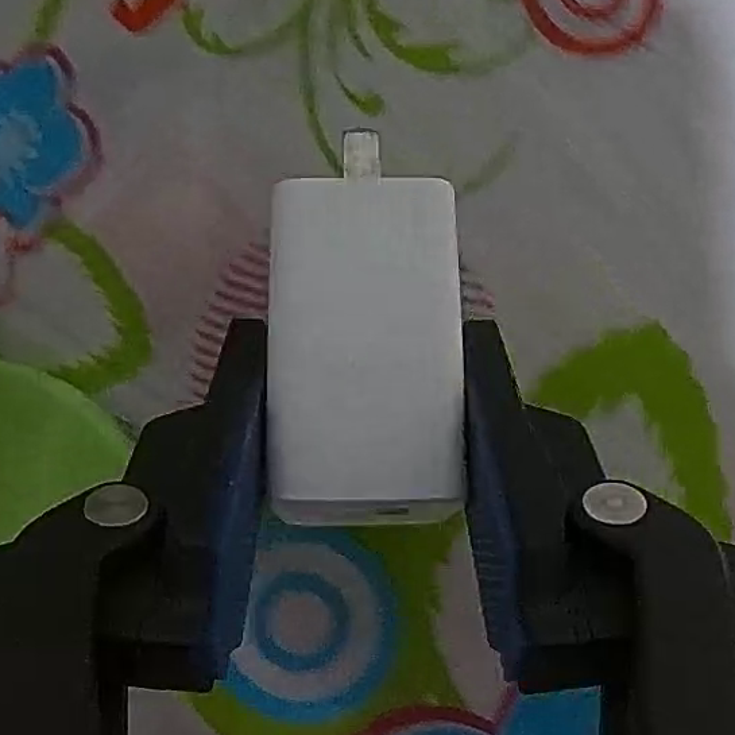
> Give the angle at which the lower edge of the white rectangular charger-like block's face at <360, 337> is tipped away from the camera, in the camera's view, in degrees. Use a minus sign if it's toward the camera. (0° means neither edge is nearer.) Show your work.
Normal (right, down, forward): [0.00, -0.20, -0.98]
Result: -13
